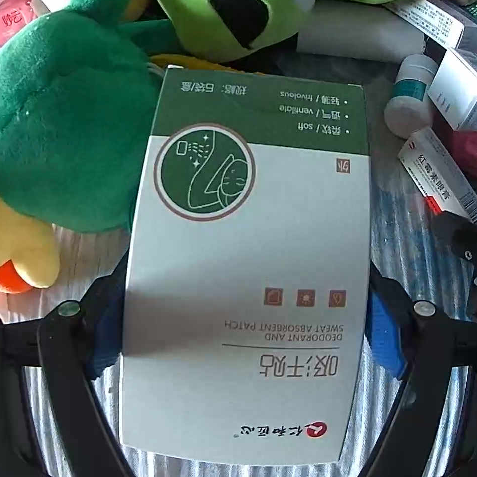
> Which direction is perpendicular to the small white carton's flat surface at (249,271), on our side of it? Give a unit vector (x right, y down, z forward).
(-0.04, -0.12, -0.99)
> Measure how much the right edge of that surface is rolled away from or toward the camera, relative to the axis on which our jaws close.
Toward by 2 degrees.
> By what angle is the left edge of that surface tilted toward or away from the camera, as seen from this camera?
0 degrees.
